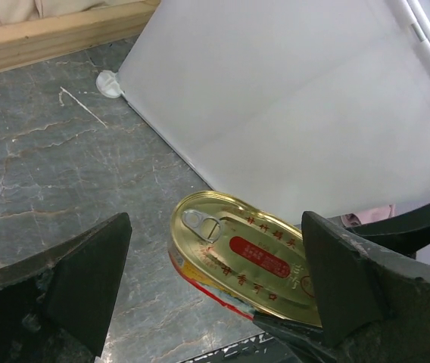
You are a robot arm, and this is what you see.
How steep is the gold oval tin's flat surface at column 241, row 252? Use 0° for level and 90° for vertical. 27 degrees
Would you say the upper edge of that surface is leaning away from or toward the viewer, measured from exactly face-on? away
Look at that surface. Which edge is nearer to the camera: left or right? left
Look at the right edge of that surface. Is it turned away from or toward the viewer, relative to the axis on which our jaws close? away
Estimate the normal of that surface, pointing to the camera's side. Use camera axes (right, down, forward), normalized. x=0.19, y=-0.48, z=-0.86
